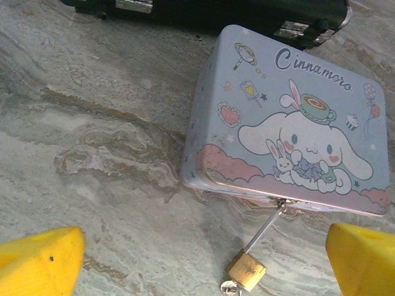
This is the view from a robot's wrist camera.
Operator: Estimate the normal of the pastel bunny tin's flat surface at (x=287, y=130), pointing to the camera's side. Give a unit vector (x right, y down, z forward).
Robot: [0.30, -0.22, -0.93]
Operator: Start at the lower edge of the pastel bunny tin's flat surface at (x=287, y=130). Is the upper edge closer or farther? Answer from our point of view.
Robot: farther
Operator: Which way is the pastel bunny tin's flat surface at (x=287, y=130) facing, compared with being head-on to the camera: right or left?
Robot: right
